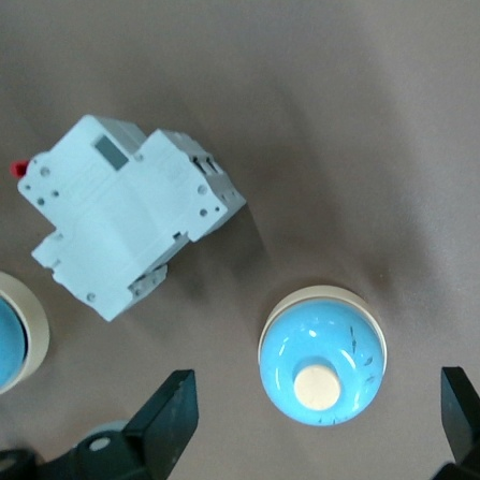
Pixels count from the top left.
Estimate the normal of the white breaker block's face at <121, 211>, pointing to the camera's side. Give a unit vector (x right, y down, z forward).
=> [-0.24, 0.18, -0.96]
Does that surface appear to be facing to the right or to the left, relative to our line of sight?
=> Left.
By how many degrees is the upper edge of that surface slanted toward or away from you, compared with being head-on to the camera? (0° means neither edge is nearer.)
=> 7° toward.
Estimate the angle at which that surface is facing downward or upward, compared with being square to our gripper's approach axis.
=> 1° down.
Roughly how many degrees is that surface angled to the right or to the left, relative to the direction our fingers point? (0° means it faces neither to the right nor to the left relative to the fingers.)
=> 0°.
